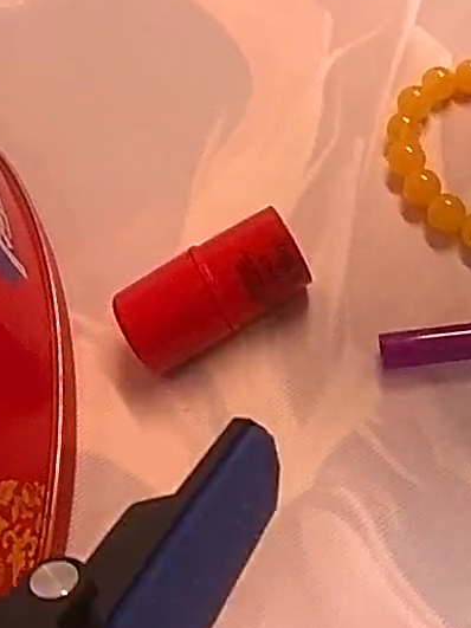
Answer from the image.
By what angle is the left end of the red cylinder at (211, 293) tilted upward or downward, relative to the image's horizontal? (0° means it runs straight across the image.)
Down by 31 degrees
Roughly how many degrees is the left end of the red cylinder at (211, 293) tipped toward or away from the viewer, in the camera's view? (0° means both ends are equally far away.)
Away by 3 degrees
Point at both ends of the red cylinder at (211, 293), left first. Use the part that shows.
(127, 344) and (296, 243)
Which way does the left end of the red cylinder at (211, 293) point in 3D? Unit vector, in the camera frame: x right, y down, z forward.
(-0.86, 0.51, 0.03)
